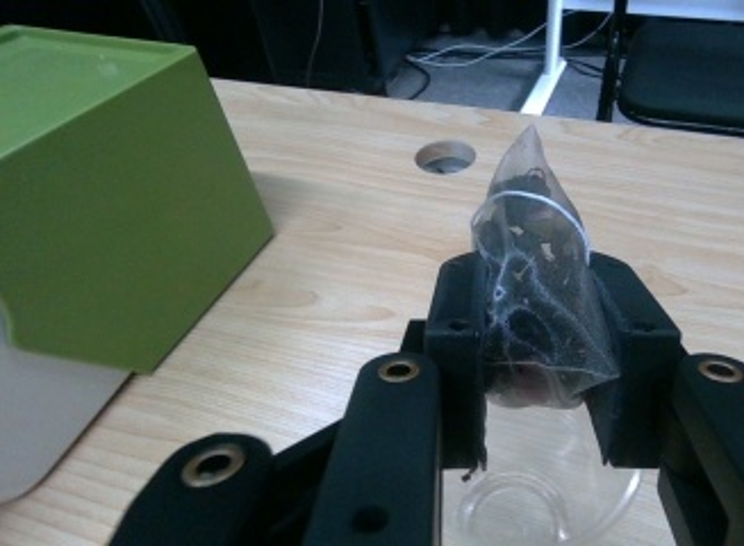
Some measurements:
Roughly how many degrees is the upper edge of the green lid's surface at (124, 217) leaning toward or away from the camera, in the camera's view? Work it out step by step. Normal (right, down, forward): x=0.88, y=0.19, z=-0.43
Result: 11 deg toward.
